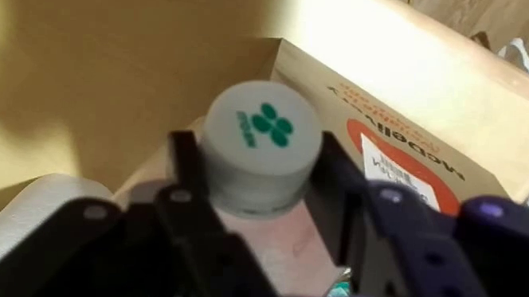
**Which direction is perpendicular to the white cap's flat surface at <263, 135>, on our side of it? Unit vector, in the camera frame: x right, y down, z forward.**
(0.24, -0.57, -0.78)

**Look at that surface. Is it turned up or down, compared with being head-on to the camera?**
Up.

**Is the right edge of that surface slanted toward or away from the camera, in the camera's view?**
Away from the camera.

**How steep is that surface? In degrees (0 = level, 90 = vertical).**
54°.

